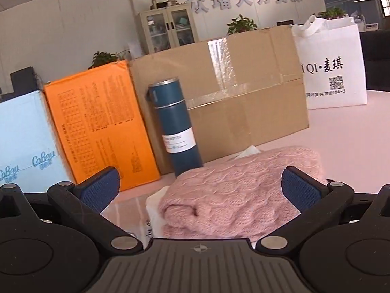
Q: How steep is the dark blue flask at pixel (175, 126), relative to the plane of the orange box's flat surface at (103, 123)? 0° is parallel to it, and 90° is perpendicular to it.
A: 2°.
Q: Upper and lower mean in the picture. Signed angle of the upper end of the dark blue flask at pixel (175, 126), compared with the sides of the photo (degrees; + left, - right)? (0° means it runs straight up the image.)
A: 15
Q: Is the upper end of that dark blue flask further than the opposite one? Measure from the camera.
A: Nope.
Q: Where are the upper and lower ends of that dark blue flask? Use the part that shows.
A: (164, 80) and (188, 172)
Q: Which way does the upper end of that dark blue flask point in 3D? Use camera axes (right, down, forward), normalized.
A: x=-0.23, y=-0.91, z=-0.34
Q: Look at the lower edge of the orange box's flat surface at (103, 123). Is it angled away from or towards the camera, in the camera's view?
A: Away.
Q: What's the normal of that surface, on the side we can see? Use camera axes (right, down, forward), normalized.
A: x=0.23, y=0.26, z=-0.94
